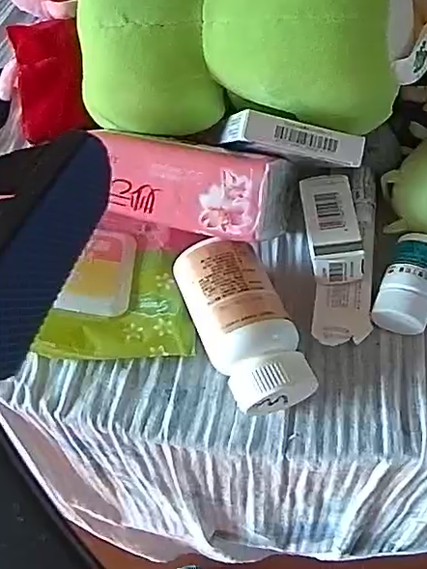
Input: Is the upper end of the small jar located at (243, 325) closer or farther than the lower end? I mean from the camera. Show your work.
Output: Ends: upper (205, 240); lower (285, 408)
Axis, lower to upper (right, down, forward): [-0.34, -0.85, 0.40]
Result: Farther.
